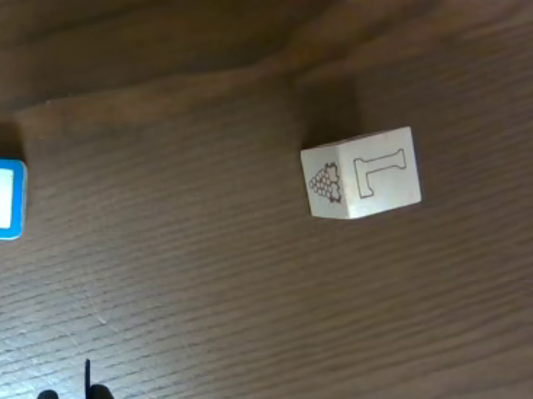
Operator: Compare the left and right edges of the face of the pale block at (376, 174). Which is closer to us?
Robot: Left
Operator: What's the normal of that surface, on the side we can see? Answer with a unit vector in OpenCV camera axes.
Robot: (0.41, 0.00, -0.91)
